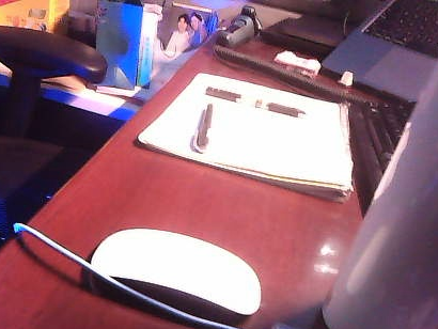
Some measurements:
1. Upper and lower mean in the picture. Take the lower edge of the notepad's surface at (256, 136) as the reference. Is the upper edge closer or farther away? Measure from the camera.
farther away
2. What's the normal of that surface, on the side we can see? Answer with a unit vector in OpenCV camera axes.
[0.21, -0.89, -0.41]
